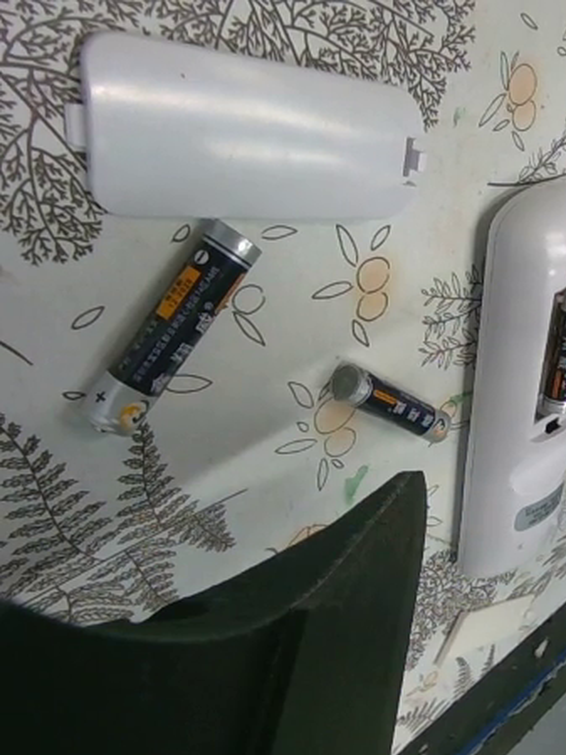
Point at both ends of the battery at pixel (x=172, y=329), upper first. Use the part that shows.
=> (x=242, y=235) and (x=98, y=429)
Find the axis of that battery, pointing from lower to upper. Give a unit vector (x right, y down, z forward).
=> (0.57, -0.82, -0.08)
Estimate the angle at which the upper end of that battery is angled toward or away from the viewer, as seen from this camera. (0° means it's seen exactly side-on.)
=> 6° toward the viewer
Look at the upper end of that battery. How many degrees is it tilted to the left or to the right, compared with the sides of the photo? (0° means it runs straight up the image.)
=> 37° to the right
